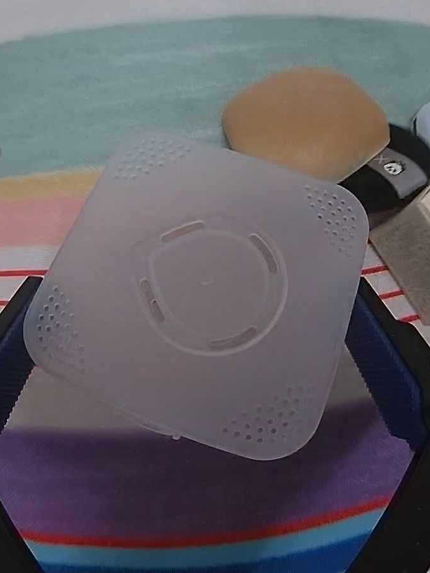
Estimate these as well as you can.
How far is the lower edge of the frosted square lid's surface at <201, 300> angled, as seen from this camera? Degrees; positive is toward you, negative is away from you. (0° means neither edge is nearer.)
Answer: 10
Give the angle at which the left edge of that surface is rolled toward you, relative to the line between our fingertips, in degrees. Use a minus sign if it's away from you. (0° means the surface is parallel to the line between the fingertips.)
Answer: -3
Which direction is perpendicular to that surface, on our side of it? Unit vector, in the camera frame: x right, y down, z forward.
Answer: x=0.02, y=-0.21, z=-0.98
